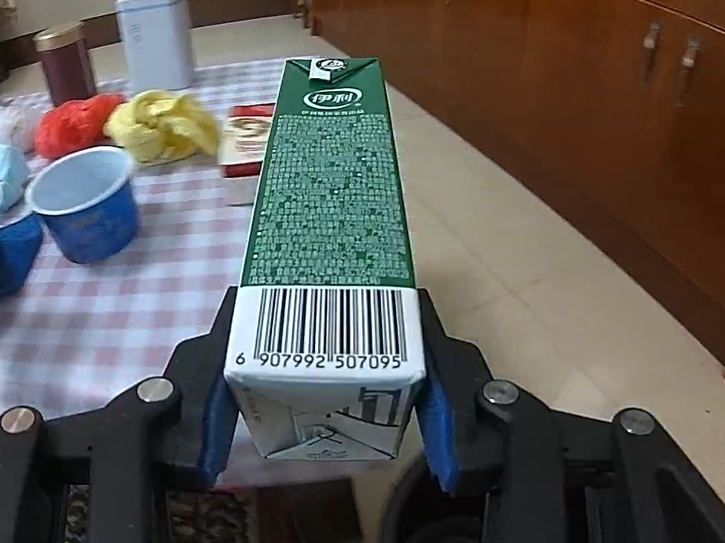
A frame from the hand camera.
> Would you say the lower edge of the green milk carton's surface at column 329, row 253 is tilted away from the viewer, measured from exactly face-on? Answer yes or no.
no
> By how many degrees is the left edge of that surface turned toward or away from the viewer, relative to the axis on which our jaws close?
away by 1°
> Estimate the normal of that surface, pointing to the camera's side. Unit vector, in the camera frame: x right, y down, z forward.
(0.04, -0.62, -0.78)
